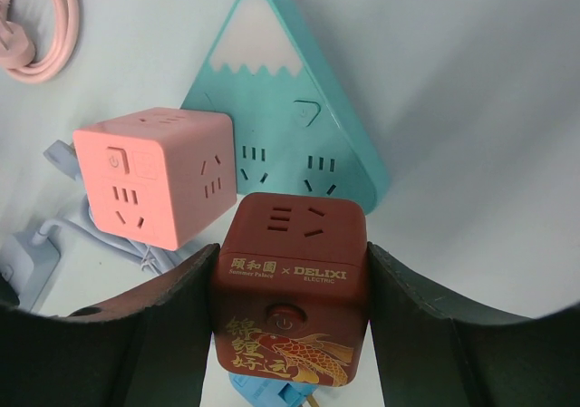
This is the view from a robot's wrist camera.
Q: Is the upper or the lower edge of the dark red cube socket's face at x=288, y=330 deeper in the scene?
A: Lower.
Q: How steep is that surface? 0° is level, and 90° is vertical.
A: 23°.
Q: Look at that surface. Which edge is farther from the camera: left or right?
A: Left.
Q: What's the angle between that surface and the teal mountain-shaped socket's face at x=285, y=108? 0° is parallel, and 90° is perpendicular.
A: 16°.
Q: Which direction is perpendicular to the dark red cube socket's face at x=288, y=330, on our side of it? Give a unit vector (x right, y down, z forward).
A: x=-0.15, y=0.51, z=-0.85
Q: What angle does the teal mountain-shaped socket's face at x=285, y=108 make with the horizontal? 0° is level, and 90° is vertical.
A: 9°.
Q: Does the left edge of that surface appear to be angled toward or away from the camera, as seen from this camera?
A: Away.
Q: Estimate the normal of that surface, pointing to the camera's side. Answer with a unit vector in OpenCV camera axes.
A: x=-0.37, y=0.34, z=-0.87
